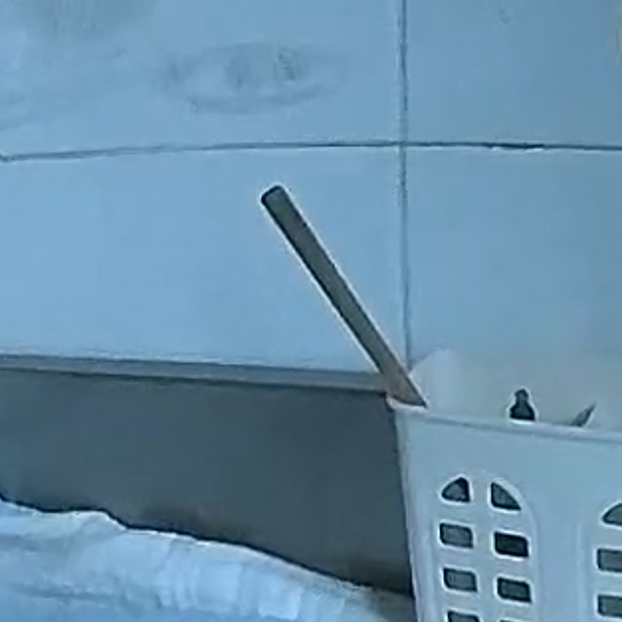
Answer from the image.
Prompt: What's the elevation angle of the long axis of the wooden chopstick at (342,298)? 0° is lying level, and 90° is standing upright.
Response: 60 degrees

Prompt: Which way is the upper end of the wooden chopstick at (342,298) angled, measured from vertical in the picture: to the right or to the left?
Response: left

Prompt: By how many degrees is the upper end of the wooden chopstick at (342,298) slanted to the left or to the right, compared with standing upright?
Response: left by 29 degrees

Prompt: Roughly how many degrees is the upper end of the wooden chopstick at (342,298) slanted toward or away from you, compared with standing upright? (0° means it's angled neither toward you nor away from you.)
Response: toward by 12 degrees

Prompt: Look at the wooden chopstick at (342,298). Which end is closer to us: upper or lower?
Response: upper

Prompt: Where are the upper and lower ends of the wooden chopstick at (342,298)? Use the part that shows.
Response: (268,187) and (418,409)

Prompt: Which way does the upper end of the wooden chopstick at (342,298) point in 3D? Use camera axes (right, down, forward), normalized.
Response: [-0.53, -0.76, -0.38]

